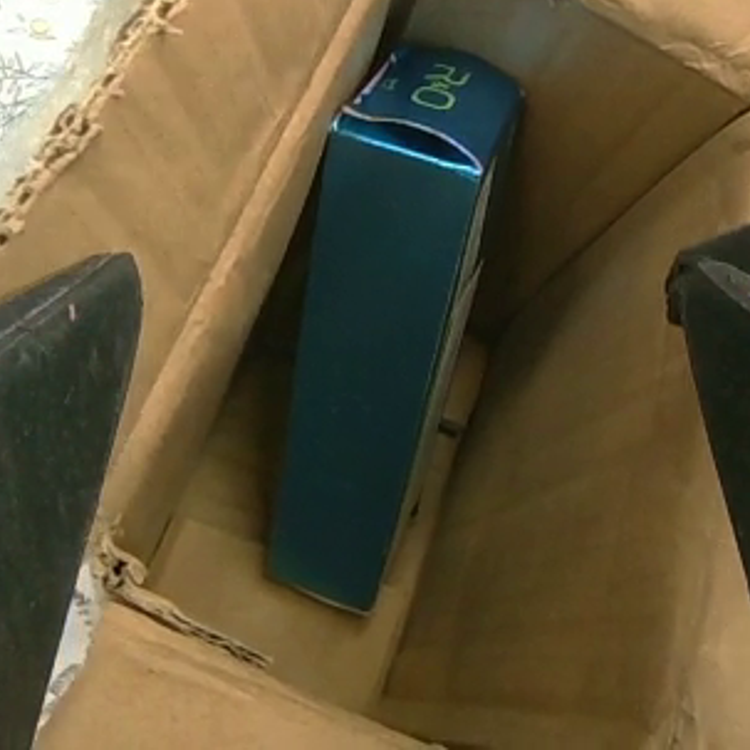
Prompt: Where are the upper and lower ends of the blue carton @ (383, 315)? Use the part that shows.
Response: (438, 47) and (324, 604)

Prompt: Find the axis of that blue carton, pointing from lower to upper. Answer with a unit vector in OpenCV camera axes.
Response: x=0.14, y=-0.70, z=-0.70

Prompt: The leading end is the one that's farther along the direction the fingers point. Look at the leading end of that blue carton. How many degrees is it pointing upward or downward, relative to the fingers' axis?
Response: Up by 72°.

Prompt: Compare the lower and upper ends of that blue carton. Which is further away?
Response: Lower.

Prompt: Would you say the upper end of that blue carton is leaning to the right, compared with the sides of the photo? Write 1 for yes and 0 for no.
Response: 1

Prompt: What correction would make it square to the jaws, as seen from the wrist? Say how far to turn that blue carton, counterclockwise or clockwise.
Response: Turn it CCW by 10°.

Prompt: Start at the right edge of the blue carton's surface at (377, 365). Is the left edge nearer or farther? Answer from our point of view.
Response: Farther.

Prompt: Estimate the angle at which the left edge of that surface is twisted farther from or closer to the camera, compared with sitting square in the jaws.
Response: Farther by 13°.

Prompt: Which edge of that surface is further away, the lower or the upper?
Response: Lower.

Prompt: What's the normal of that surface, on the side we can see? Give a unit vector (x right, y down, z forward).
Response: x=-0.26, y=0.67, z=-0.70

